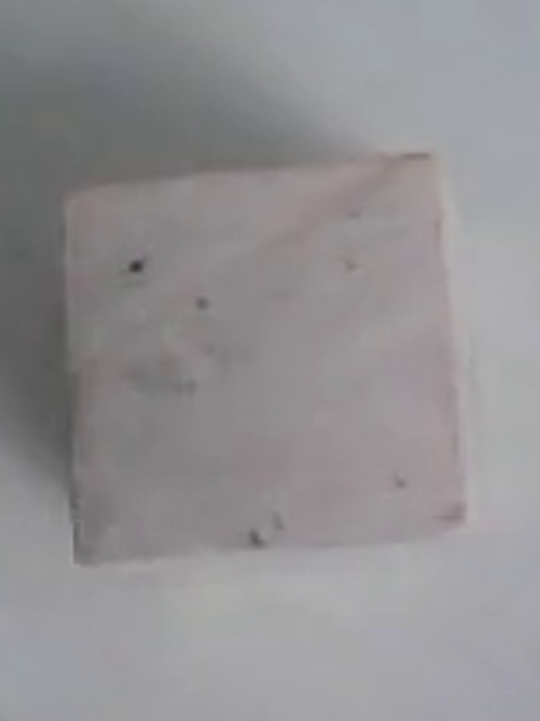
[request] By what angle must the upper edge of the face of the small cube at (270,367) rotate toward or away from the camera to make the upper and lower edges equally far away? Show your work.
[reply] Normal (right, down, forward): x=-0.18, y=-0.16, z=-0.97
Result: turn it toward the camera by 9 degrees
